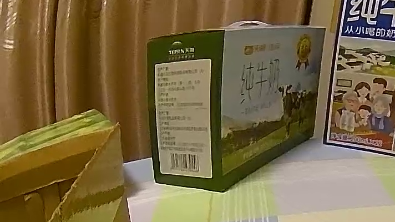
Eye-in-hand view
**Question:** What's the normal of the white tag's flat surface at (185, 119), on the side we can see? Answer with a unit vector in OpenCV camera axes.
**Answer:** [-0.64, 0.19, -0.75]

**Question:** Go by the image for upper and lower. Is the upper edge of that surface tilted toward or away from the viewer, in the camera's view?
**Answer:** toward

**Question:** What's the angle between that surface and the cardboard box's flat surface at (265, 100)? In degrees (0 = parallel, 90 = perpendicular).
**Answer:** 90°

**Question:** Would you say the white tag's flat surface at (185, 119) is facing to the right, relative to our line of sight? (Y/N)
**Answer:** N

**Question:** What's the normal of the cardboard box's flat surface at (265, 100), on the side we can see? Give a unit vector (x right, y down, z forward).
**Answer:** [0.77, 0.06, -0.64]

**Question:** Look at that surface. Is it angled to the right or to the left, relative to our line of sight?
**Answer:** right

